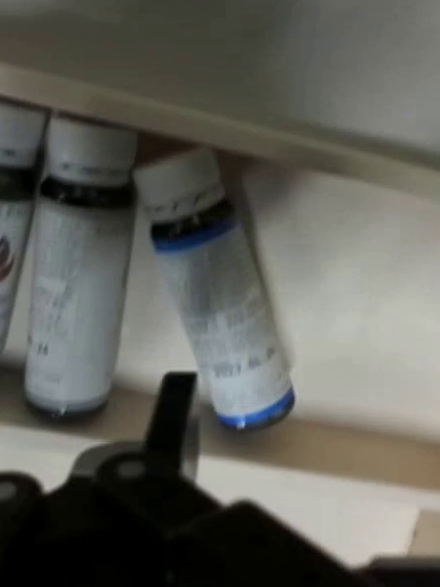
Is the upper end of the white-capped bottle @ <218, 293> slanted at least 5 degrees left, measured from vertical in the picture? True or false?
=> true
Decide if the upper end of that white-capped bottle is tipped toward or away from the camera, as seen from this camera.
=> toward
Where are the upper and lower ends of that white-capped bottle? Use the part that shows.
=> <171, 156> and <265, 426>
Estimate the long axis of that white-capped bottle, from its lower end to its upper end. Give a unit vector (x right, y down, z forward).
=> (-0.32, -0.91, -0.27)
